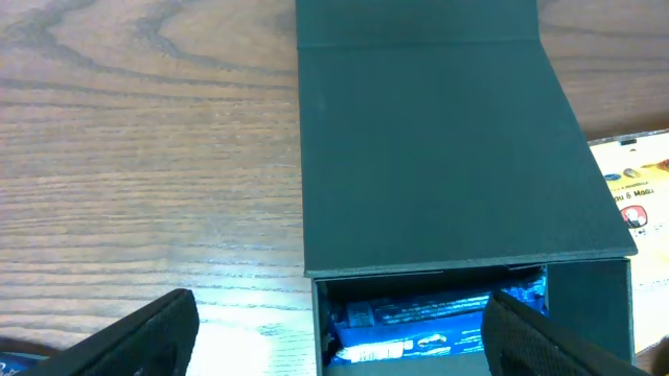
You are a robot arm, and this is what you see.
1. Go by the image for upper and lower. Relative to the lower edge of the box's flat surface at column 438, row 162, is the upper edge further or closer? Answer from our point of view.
Further.
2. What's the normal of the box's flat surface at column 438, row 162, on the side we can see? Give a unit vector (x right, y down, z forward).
[0.01, -0.44, -0.90]
